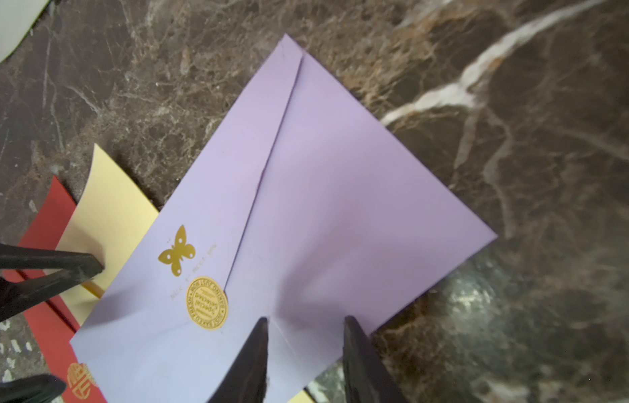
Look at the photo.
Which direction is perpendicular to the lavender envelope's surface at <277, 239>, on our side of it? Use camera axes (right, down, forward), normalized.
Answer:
[-0.25, 0.06, -0.97]
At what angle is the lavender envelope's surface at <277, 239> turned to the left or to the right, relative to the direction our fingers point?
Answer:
18° to the left
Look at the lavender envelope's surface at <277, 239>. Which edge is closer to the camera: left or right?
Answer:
the right edge
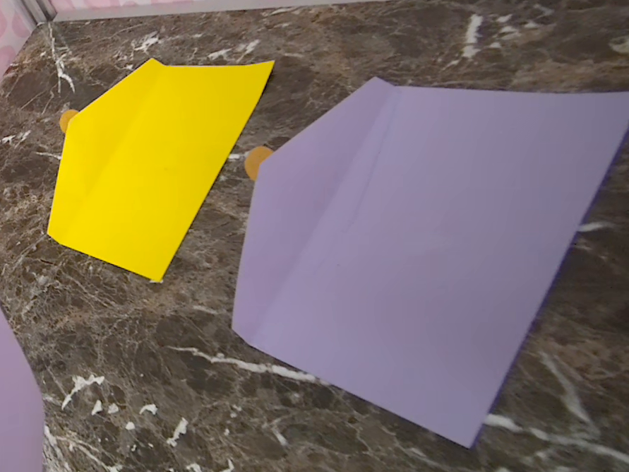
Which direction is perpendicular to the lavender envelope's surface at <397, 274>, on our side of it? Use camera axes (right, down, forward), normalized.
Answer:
[-0.09, -0.50, -0.86]
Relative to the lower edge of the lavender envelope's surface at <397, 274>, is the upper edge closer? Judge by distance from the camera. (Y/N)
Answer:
N
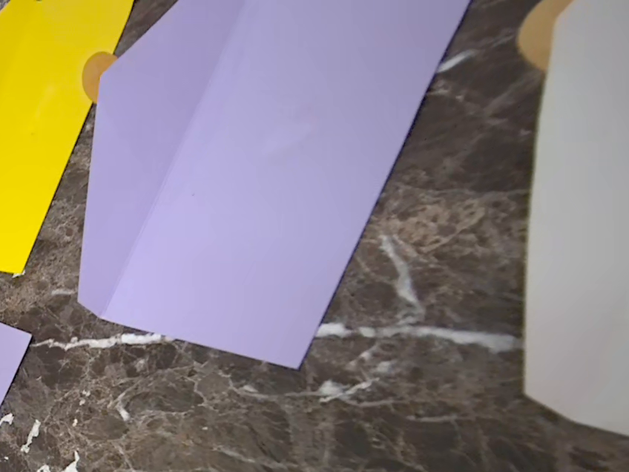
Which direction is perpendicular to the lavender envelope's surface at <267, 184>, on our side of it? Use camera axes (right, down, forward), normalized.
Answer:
[-0.17, -0.54, -0.82]
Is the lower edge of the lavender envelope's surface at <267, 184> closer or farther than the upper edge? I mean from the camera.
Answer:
closer
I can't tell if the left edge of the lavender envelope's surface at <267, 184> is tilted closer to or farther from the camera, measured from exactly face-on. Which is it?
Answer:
farther from the camera
